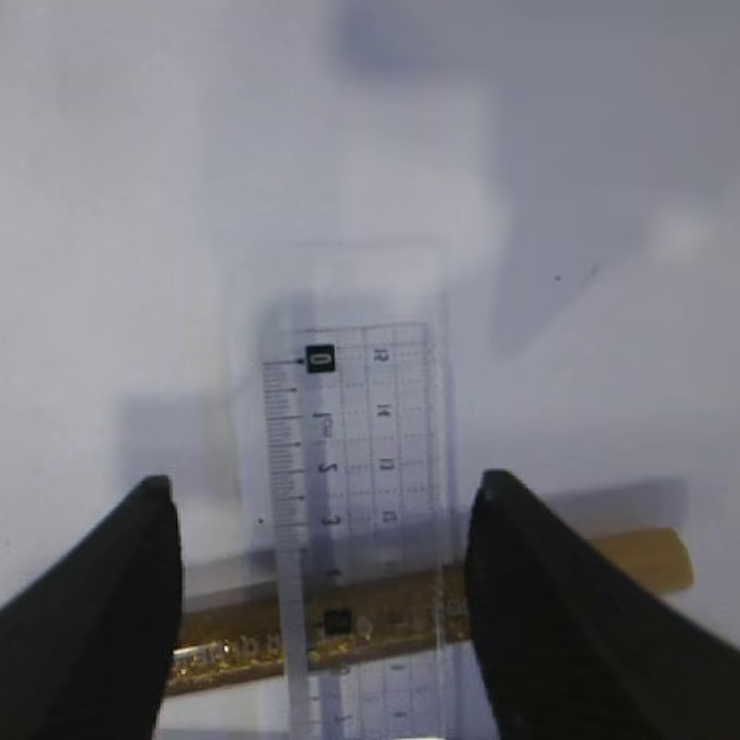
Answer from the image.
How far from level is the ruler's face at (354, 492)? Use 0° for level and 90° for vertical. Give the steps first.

Normal (right, down, forward): [0.10, 0.23, -0.97]
Up: [0.10, 0.23, -0.97]
Result: 0°

